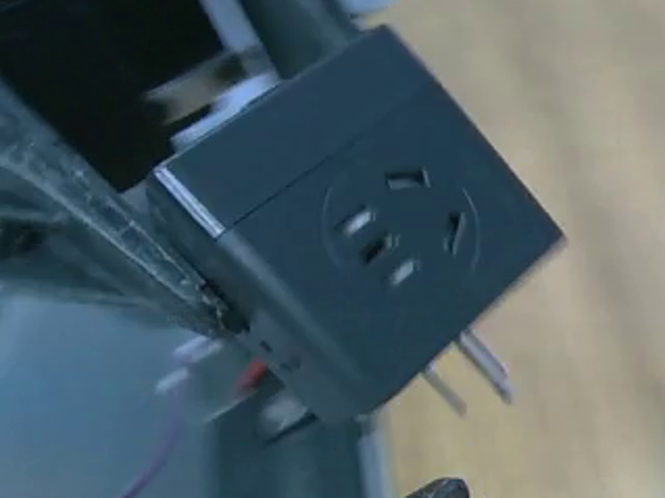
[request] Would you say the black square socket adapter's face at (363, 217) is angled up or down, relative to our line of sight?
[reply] up
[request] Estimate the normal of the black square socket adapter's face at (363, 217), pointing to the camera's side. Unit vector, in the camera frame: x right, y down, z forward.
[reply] x=0.09, y=-0.27, z=-0.96
